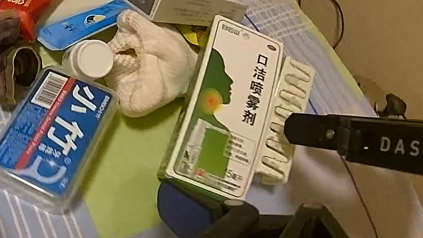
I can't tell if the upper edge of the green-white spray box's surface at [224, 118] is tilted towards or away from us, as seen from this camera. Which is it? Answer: away from us
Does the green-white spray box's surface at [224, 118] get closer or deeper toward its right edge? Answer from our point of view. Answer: deeper
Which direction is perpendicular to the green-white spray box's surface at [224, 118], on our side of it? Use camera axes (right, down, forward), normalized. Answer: [0.31, -0.21, -0.93]
